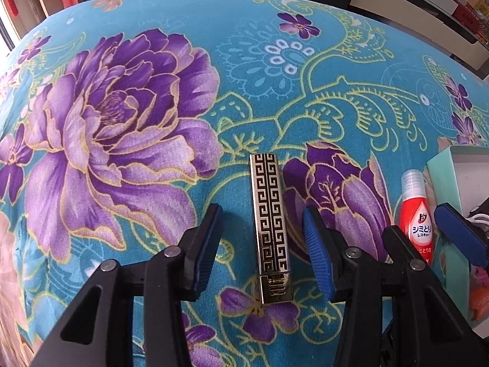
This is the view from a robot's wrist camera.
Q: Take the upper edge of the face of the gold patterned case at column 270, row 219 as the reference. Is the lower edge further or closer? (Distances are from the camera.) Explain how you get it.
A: Normal (right, down, forward): [0.06, -0.30, -0.95]
Result: closer
